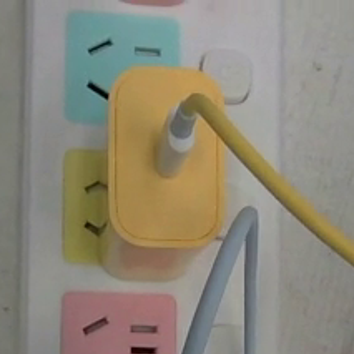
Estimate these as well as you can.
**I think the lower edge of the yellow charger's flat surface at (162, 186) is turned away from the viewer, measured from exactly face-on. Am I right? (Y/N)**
N

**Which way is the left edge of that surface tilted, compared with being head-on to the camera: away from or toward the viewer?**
Toward

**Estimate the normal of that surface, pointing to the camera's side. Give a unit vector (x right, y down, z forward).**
[0.19, -0.35, -0.92]

